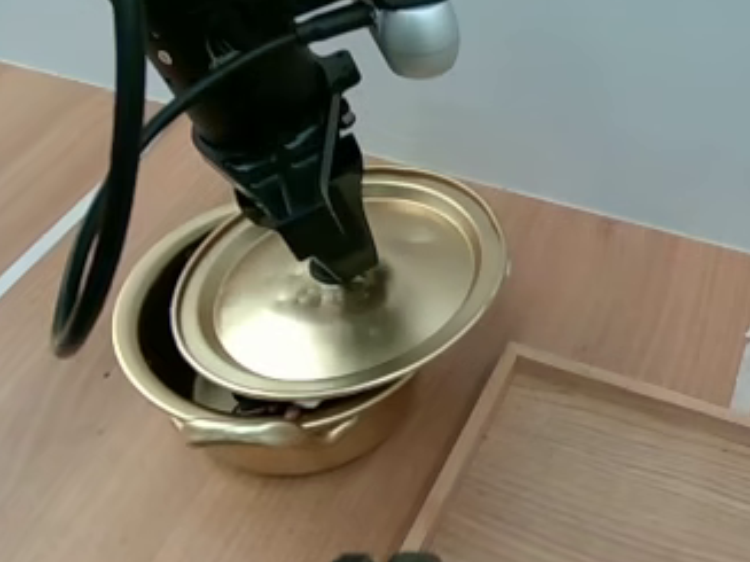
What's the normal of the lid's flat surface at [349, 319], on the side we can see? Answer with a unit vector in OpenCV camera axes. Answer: (-0.14, -0.70, -0.69)
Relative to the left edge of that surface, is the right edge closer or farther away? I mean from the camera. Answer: Closer
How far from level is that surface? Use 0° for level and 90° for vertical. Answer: 4 deg
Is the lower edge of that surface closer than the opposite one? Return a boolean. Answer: True
